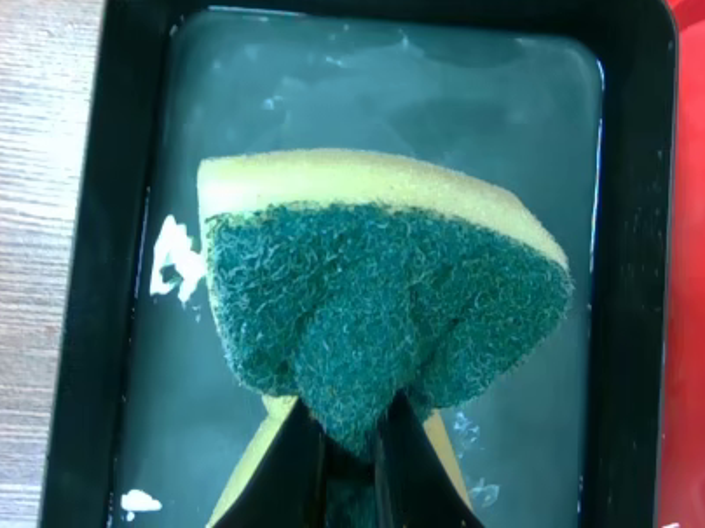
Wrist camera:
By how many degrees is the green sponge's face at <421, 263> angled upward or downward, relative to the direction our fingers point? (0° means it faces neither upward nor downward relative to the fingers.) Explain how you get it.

Normal (right, down, forward): (0.13, 0.55, -0.83)
Fingers: (0.01, -0.52, 0.86)
Result: 3 deg downward

